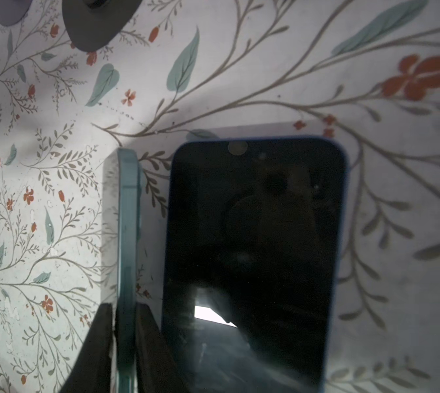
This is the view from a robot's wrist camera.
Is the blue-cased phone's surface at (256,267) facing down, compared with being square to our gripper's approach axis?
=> Nope
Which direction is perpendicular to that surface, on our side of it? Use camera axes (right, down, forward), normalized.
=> [-0.17, 0.05, -0.98]
